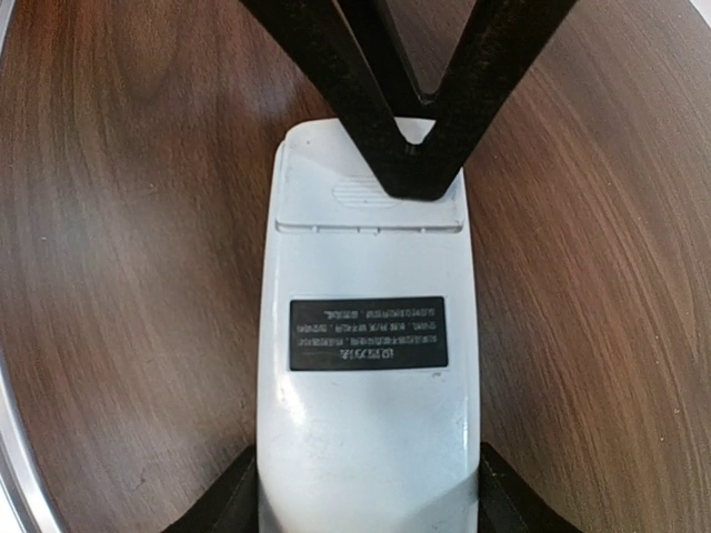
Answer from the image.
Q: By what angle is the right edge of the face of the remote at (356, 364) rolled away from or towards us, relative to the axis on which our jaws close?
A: 3 deg away from us
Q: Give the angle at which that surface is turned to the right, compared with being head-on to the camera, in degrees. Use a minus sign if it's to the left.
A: 1
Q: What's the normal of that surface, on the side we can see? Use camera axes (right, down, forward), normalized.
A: (0.01, -0.25, -0.97)
